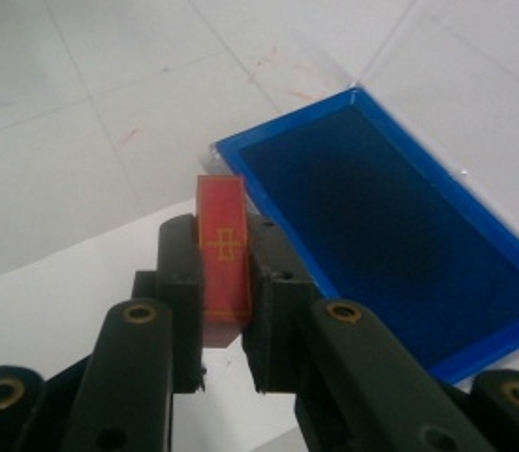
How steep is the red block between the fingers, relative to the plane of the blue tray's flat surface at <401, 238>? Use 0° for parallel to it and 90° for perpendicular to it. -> 6 degrees
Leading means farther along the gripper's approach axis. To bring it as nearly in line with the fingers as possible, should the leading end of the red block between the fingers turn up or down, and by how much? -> turn it down by 47 degrees
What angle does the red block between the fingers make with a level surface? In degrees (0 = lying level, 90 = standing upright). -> 5 degrees
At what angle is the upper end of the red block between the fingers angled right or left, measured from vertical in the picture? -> left by 2 degrees
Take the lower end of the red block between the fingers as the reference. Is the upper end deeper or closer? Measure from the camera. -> deeper
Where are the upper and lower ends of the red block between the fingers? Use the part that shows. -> <221, 175> and <227, 347>
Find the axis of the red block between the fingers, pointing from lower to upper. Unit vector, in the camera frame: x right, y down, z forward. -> (-0.07, -0.91, 0.41)
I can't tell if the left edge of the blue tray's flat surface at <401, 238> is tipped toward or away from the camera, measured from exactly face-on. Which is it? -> toward
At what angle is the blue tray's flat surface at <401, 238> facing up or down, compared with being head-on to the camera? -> up by 31 degrees
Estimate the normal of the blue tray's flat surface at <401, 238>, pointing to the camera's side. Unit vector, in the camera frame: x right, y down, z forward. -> (0.09, -0.50, -0.86)
